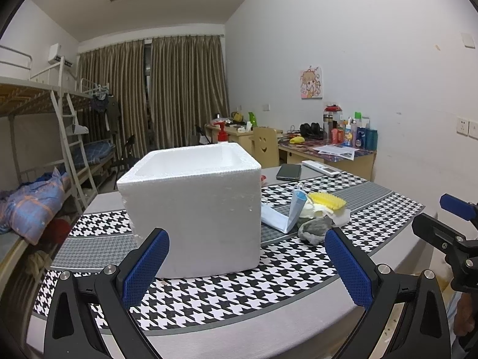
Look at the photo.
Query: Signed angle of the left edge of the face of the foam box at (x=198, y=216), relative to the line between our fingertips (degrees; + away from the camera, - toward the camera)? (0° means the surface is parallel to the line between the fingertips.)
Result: -11
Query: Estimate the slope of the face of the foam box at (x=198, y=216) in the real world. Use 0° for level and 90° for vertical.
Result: 87°
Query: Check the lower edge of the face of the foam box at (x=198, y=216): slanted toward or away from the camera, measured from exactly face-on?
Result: away from the camera
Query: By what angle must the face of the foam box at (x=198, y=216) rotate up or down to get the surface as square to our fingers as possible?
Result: 0°
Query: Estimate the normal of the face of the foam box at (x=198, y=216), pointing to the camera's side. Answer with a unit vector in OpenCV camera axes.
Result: (0.16, 0.29, -0.94)
